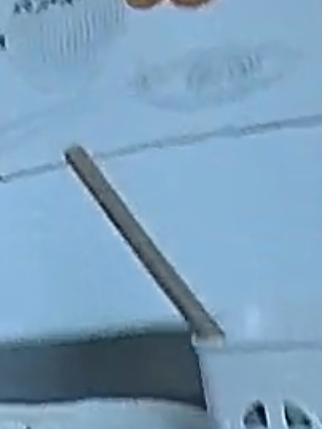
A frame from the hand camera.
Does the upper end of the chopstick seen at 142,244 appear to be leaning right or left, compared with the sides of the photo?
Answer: left
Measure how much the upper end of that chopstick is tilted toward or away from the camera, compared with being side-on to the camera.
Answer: toward the camera by 3 degrees
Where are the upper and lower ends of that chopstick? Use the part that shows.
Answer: 69,146 and 216,343
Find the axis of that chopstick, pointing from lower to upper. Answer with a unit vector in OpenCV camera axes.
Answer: [-0.60, -0.80, -0.03]
